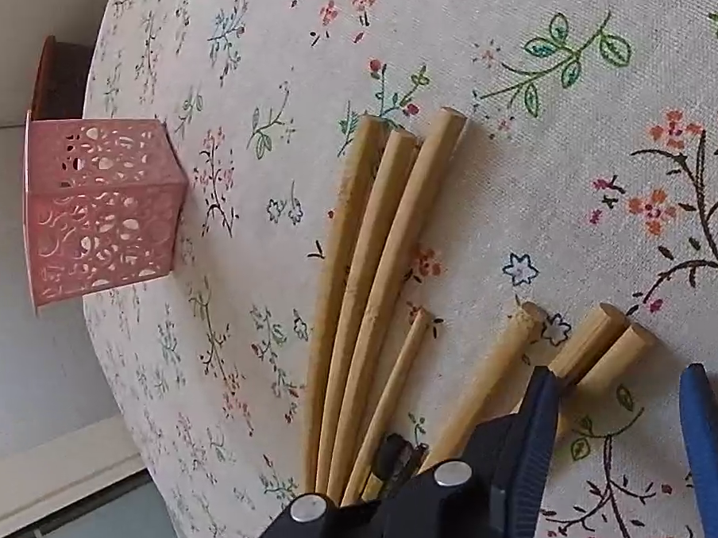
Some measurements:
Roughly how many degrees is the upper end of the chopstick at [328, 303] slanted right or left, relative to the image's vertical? 10° right
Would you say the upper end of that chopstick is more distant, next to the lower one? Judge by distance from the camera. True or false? False
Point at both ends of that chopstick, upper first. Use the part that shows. [376, 118] and [308, 492]
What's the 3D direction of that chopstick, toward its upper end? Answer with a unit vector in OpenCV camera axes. x=0.22, y=-0.88, z=-0.42
